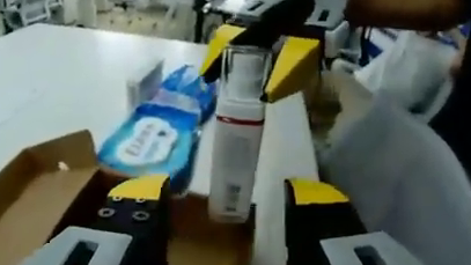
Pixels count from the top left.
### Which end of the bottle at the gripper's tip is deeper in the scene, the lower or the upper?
lower

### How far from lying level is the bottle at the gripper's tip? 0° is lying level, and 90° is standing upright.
71 degrees

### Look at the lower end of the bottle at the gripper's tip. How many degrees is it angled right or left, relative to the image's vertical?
left by 7 degrees

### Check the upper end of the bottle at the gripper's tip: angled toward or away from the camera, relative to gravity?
away

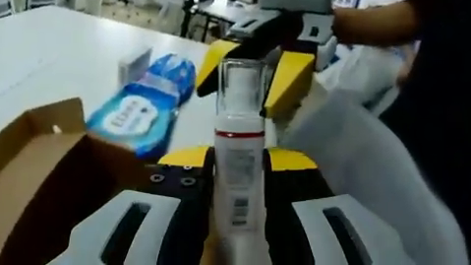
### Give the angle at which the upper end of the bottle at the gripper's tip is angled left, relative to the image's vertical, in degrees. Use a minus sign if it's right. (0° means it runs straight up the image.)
1

